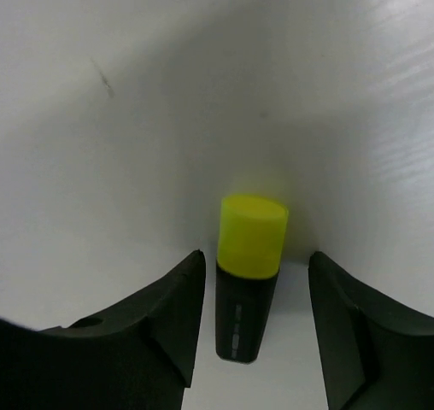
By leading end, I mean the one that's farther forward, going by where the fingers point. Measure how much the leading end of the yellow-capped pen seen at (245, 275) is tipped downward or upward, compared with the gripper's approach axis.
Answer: upward by 75°
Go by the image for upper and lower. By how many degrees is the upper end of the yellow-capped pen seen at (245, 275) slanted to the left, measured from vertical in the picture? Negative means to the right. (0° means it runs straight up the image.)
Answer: -7
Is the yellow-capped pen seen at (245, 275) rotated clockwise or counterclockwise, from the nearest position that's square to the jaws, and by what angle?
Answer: clockwise by 7°
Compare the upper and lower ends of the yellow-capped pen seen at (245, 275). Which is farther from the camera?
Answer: the lower end
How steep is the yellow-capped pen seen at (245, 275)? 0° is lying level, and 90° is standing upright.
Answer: 1°
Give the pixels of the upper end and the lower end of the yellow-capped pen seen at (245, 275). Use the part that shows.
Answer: (255, 195) and (235, 361)
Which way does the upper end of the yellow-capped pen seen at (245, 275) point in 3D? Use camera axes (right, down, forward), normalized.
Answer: (0.04, -0.83, -0.55)
